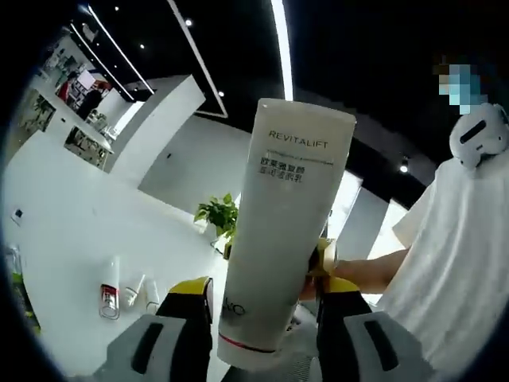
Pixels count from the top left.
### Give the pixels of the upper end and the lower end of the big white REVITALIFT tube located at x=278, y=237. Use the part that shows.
x=301, y=102 and x=245, y=368

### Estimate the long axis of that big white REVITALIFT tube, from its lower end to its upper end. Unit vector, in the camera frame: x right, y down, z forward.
[0.17, -0.98, -0.04]

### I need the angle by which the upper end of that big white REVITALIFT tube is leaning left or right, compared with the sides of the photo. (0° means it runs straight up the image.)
12 degrees right

